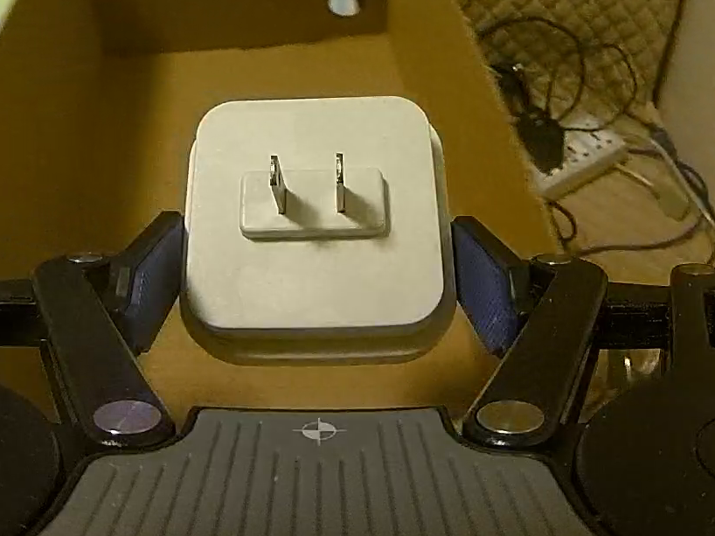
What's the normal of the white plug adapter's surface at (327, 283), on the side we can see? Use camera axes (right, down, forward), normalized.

[0.01, -0.35, -0.94]

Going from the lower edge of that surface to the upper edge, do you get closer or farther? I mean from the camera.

farther

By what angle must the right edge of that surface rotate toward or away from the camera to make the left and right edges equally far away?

turn it away from the camera by 2 degrees

